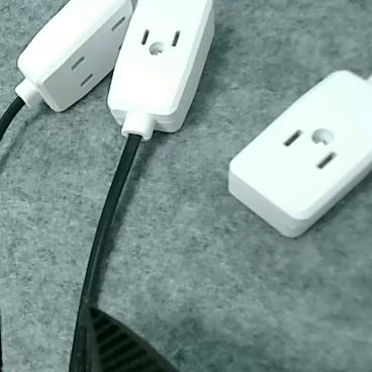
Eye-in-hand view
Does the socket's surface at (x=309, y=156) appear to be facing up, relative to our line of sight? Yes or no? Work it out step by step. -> Normal (right, down, forward): x=-0.09, y=-0.44, z=-0.89
Result: yes
